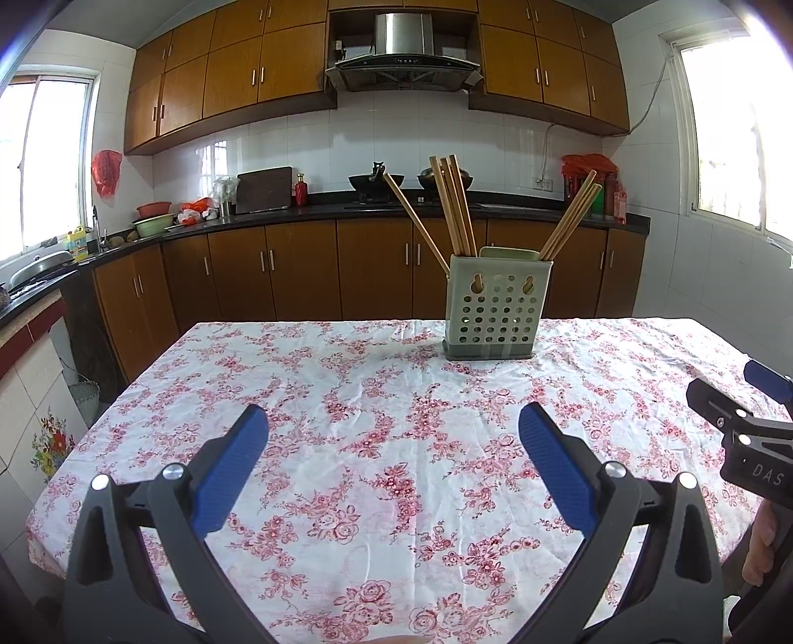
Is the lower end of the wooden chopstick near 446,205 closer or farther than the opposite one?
farther
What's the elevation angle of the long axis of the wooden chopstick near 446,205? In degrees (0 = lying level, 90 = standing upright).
62 deg
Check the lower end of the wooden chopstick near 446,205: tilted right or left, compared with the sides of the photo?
right
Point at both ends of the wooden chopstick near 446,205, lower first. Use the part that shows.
459,255 and 432,156
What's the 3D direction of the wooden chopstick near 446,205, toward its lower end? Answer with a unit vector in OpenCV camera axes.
[0.31, 0.66, 0.68]
